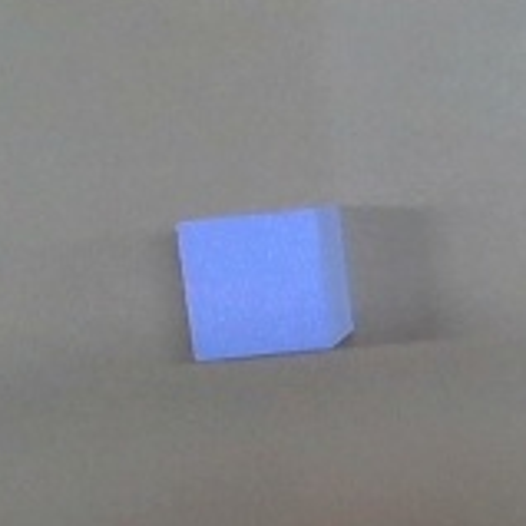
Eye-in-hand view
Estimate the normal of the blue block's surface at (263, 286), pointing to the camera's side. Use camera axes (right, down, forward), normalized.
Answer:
[-0.25, 0.11, -0.96]
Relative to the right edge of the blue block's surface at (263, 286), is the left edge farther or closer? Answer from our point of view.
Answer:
farther
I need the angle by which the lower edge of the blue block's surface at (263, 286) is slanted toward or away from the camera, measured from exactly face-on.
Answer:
8 deg away
